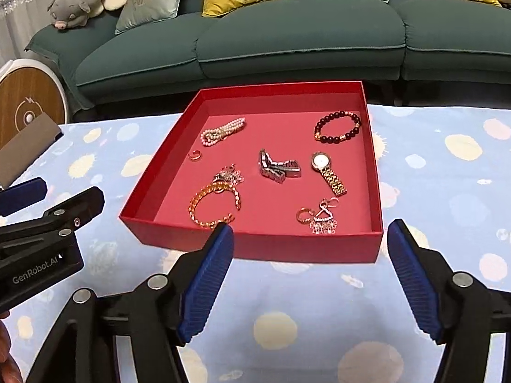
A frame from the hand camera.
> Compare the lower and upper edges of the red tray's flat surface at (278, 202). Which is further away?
Upper
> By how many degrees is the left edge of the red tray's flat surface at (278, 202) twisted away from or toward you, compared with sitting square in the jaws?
5 deg away
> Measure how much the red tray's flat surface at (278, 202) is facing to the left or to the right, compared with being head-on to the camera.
12 deg left
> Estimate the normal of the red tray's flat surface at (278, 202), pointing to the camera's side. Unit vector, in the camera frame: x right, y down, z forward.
[-0.21, -0.65, -0.73]
